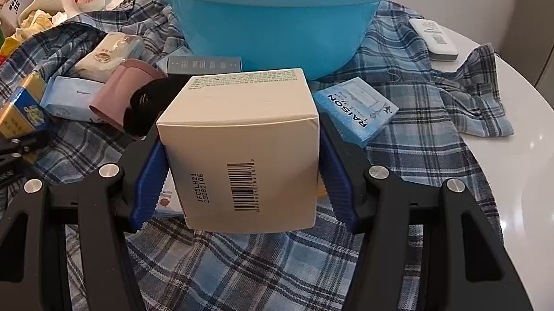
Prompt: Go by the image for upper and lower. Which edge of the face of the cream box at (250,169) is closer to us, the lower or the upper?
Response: Upper.

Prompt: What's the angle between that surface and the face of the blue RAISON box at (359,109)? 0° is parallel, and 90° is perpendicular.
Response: 76 deg.

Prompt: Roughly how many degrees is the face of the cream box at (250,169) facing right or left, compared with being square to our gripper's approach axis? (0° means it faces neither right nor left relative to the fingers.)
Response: 4 deg left.

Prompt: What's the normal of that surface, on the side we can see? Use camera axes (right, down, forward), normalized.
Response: [0.05, 0.56, -0.83]

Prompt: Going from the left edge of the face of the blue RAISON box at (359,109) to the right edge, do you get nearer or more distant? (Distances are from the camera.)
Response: More distant.

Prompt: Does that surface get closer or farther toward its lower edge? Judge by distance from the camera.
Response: Closer.

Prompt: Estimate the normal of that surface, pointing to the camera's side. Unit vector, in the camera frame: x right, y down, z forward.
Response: [0.37, -0.62, -0.69]

